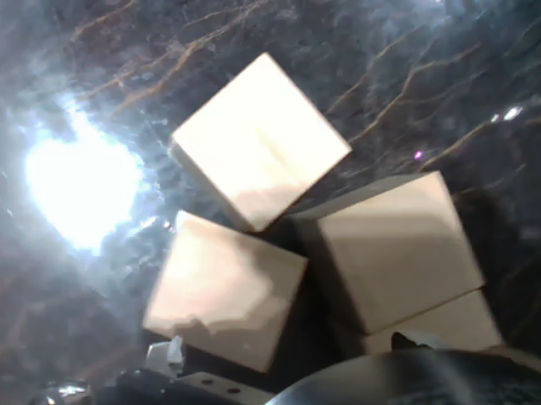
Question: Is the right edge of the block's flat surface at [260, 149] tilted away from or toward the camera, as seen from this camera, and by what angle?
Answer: away by 10°

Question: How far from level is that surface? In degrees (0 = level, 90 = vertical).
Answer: 0°

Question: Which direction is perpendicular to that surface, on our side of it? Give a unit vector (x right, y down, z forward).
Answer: (0.19, -0.02, -0.98)

